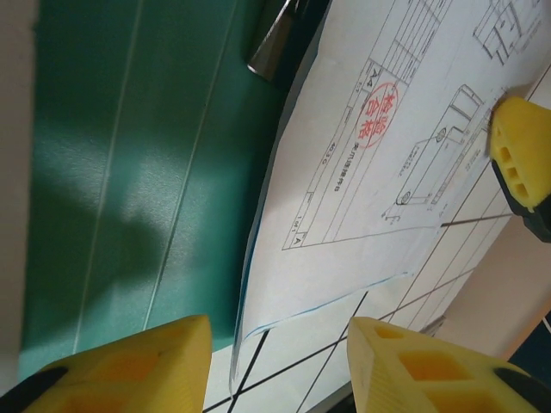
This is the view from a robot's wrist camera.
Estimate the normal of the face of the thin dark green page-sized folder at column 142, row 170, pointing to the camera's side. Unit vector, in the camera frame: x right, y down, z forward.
[0.64, 0.50, -0.59]
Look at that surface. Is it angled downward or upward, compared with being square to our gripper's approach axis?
Down.
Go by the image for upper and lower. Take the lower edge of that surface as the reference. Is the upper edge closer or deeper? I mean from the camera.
Closer.
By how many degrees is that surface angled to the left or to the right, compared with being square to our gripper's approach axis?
Right by 40°.
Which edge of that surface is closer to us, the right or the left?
Left.
